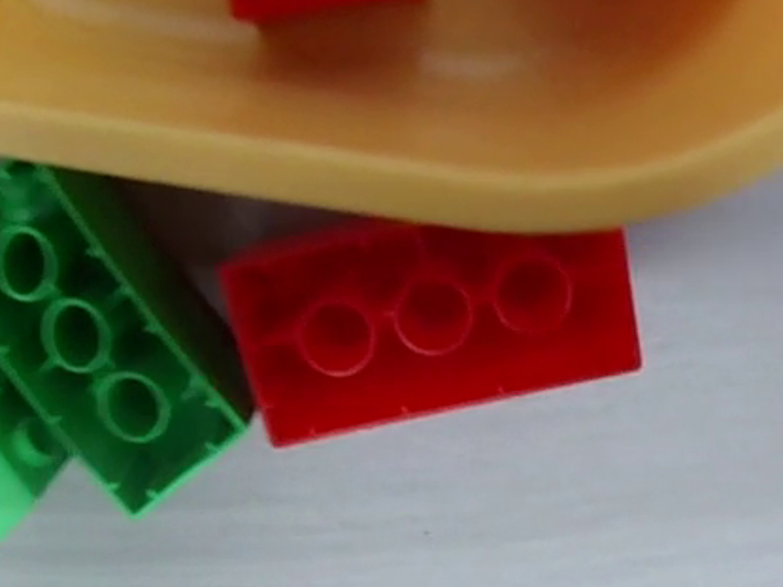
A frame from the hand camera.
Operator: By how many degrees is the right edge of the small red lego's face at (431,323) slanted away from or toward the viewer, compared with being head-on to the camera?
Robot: 0°.
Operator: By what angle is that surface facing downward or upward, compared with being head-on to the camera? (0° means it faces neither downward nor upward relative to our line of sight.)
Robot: 14° down.
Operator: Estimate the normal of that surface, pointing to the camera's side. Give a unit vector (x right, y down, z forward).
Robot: (-0.05, 0.20, -0.98)
